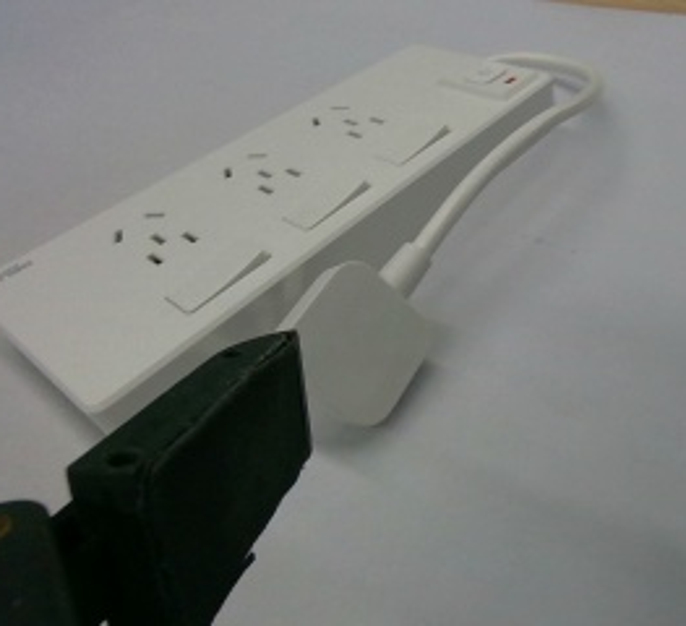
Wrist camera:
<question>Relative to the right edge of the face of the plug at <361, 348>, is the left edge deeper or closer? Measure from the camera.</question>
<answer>closer</answer>
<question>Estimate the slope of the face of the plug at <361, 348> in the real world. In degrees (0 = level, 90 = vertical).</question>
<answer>59 degrees</answer>
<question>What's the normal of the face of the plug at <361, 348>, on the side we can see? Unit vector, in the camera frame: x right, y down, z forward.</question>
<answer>[0.43, -0.03, -0.90]</answer>
